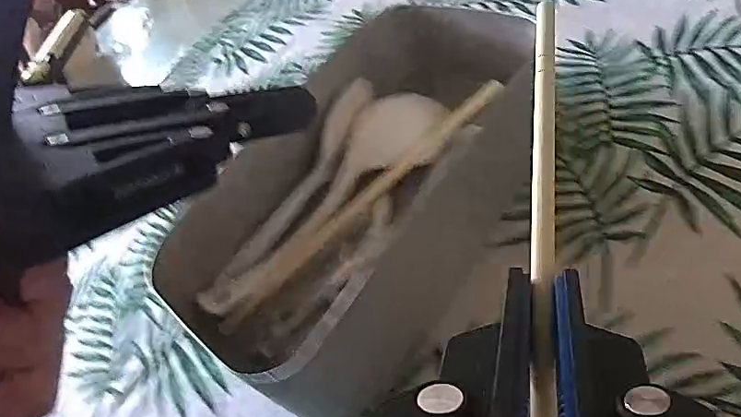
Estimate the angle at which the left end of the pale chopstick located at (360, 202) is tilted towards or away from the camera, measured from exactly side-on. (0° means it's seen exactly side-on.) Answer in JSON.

{"direction": "away", "degrees": 5}

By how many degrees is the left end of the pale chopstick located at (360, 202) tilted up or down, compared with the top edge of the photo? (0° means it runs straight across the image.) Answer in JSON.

{"direction": "down", "degrees": 40}

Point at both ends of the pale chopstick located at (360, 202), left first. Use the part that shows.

(221, 321) and (503, 87)

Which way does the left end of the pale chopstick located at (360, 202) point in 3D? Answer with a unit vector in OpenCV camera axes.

(-0.77, 0.63, 0.07)

